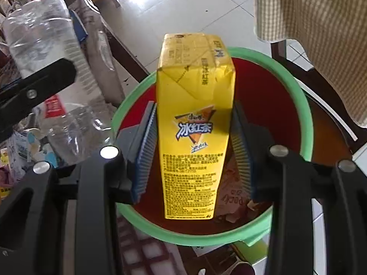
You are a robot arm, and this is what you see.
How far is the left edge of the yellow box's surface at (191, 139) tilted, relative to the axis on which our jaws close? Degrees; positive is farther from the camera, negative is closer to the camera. -1
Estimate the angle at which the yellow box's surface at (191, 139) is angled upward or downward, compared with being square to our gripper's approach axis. Down by 2 deg.
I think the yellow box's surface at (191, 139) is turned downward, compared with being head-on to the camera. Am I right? Yes.
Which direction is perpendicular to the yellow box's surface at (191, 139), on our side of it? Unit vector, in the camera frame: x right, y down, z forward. [-0.02, 0.63, -0.78]
